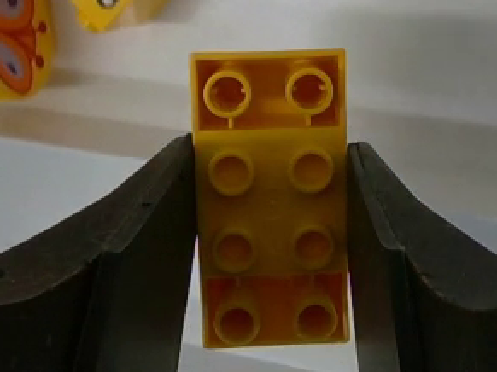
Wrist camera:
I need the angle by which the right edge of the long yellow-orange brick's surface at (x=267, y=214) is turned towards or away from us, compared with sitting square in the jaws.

0 degrees

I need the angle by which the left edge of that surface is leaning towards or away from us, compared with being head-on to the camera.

away by 3 degrees

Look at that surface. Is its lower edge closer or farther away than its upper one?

farther away

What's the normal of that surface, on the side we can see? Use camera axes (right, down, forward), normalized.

(-0.08, 0.24, -0.97)

